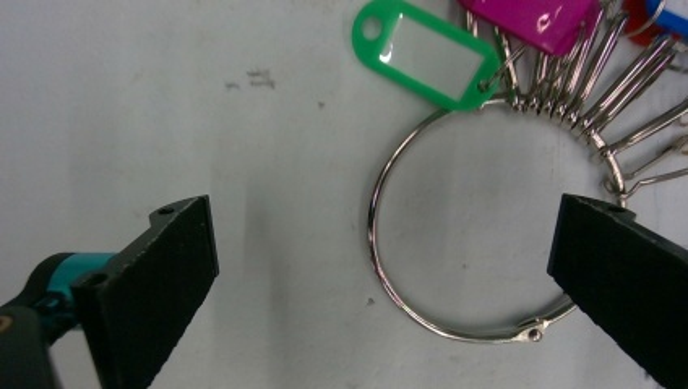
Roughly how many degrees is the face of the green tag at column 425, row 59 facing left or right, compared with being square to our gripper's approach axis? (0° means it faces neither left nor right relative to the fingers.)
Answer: 10 deg left
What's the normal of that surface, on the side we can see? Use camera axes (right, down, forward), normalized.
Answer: [-0.18, 0.23, -0.96]
